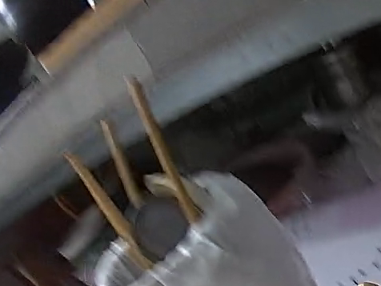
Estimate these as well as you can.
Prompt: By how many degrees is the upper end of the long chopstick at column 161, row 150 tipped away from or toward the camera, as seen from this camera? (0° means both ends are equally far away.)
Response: 3 degrees toward

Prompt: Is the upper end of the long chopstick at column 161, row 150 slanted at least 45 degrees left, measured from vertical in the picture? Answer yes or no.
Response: No

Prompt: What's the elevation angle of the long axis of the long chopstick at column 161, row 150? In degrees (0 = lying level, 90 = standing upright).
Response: 75 degrees

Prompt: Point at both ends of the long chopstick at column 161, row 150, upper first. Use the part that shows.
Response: column 130, row 77 and column 195, row 222

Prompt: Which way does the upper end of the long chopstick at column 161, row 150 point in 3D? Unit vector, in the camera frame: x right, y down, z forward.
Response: x=-0.41, y=-0.91, z=-0.07

